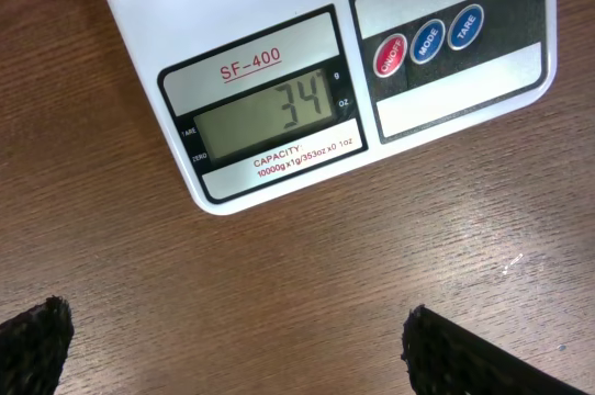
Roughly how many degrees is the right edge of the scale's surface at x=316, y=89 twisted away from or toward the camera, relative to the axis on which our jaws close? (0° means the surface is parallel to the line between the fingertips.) away from the camera by 4 degrees
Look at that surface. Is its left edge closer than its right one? yes
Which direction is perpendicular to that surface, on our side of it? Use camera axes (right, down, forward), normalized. [0.20, 0.34, -0.92]
